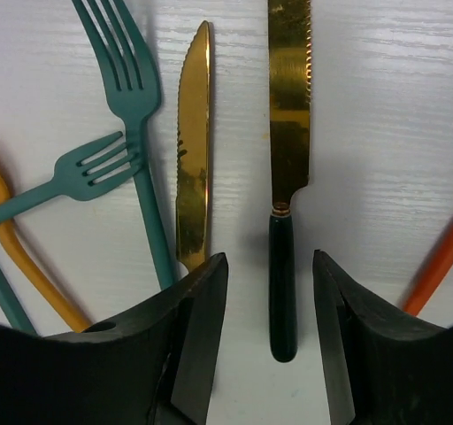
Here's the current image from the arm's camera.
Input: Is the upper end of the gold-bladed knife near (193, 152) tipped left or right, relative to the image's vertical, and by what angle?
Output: 2° right
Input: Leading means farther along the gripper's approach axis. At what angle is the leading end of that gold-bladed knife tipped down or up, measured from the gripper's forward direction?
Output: 62° up
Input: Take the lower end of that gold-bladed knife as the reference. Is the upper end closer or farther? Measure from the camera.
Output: closer
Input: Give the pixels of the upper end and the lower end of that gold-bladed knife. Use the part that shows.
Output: (198, 20) and (190, 271)
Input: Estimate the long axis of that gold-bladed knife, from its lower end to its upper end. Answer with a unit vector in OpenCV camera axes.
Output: [0.06, -0.92, -0.38]
